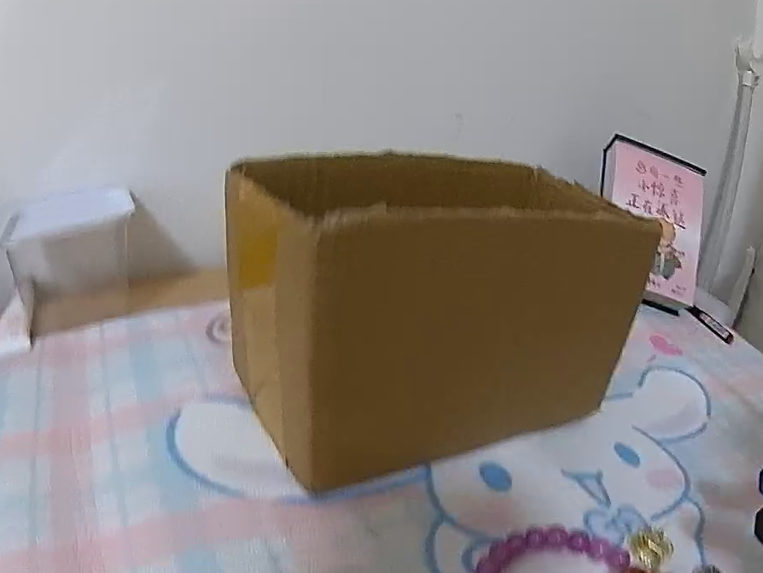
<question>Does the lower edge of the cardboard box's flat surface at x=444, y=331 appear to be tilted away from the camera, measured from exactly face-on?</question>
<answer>yep</answer>
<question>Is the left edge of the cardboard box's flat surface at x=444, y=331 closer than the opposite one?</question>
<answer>yep</answer>
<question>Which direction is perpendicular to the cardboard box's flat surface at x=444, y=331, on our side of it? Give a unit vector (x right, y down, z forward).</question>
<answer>[0.47, 0.42, -0.78]</answer>
